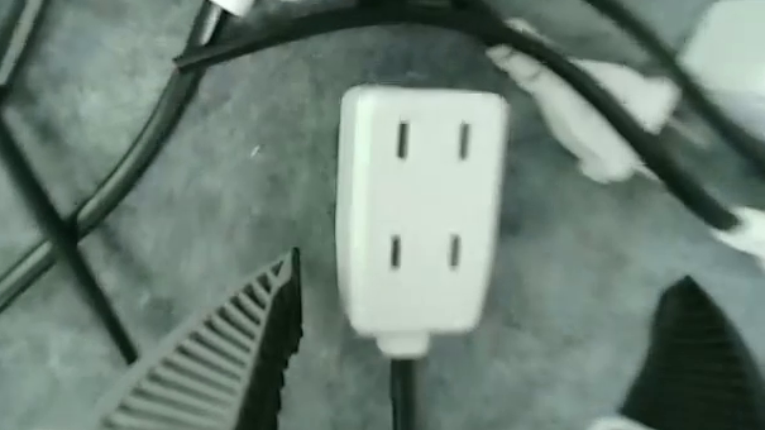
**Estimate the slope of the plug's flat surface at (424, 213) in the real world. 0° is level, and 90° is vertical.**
2°

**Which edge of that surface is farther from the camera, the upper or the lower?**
the lower edge

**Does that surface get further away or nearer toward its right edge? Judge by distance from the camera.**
further away

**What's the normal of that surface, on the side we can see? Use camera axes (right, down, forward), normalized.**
[0.17, 0.33, -0.93]

